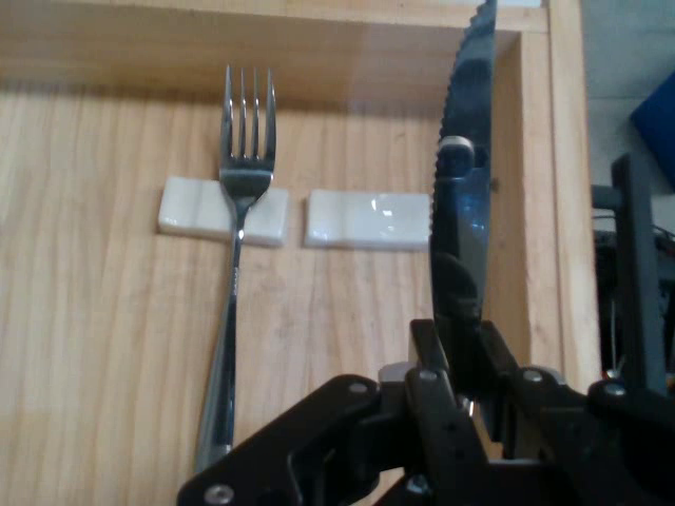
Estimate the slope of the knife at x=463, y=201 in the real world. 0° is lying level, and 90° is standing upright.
13°

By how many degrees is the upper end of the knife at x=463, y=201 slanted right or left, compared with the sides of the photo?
3° right

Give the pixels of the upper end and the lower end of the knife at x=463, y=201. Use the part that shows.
x=476, y=0 and x=452, y=390

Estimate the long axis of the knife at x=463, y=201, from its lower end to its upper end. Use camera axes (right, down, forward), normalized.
[0.06, -1.00, 0.03]

